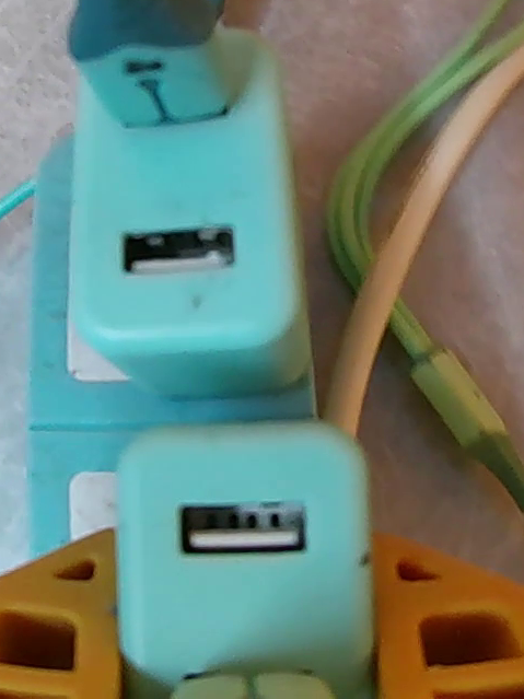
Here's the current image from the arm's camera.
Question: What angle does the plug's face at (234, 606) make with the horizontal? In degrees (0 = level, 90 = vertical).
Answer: 5 degrees

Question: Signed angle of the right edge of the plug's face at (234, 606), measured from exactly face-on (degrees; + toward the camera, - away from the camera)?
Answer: 4

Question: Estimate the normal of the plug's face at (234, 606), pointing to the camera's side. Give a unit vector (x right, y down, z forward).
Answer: (-0.03, -0.20, -0.98)

